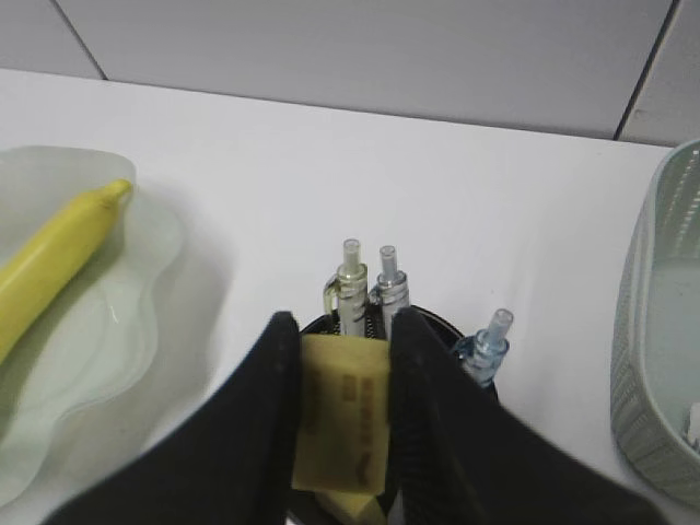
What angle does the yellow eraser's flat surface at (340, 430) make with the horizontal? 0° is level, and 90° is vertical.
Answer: 40 degrees.
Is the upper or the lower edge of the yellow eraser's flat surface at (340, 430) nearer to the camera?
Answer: Upper.
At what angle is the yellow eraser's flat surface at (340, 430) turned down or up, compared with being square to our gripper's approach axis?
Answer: Up by 16 degrees.
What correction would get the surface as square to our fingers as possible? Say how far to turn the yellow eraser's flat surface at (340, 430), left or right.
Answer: Turn it right by 6 degrees.
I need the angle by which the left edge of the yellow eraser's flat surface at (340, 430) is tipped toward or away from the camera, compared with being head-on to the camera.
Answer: Away by 6 degrees.
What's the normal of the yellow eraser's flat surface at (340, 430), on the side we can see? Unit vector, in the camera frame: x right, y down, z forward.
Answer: [-0.08, 0.18, -0.98]
